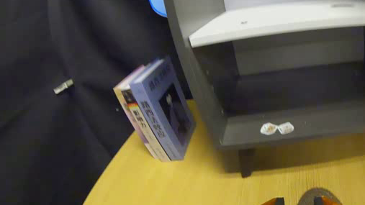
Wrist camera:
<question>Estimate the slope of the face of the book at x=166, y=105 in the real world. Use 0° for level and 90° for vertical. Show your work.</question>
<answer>Normal (right, down, forward): [0.88, -0.14, -0.44]
Up: [-0.35, -0.85, -0.40]
Result: 89°.</answer>
